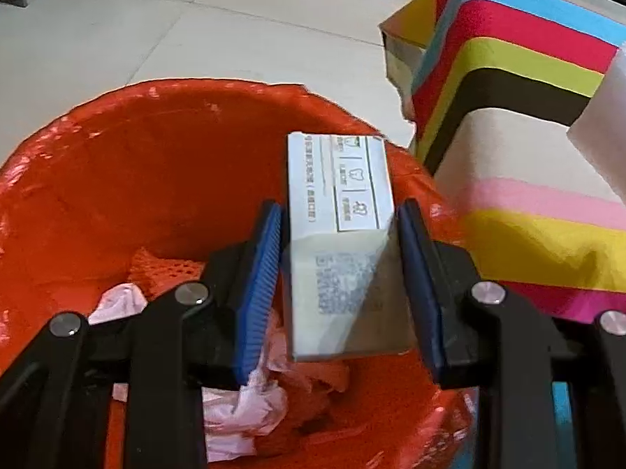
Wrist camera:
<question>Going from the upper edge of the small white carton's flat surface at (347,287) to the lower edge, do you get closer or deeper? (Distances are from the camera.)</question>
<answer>Closer.</answer>
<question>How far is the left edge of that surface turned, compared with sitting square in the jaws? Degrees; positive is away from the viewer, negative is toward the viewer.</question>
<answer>-4</answer>
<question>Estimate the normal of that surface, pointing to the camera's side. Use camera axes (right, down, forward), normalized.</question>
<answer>(0.03, -0.31, -0.95)</answer>
